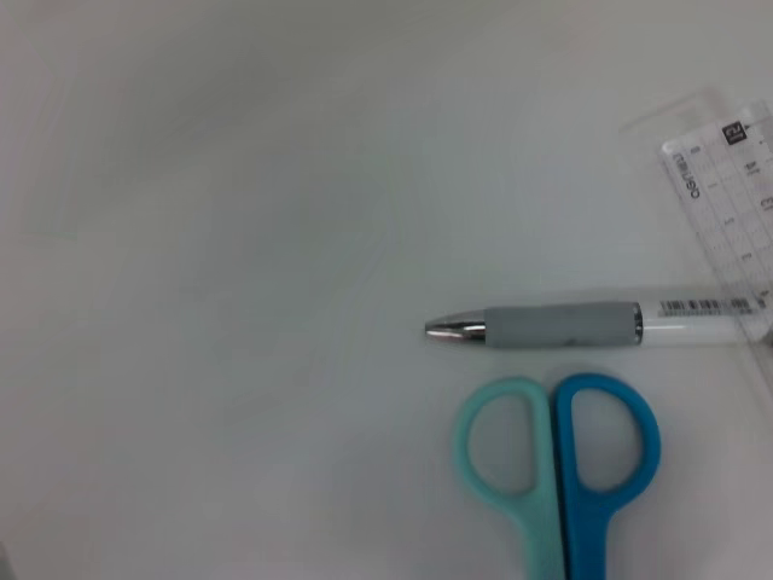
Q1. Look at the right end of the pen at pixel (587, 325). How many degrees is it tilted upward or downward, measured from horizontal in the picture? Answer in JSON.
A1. {"direction": "up", "degrees": 1}

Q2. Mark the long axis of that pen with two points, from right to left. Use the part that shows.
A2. (771, 322) and (425, 328)

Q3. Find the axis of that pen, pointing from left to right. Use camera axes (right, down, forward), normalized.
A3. (0.99, -0.03, -0.16)

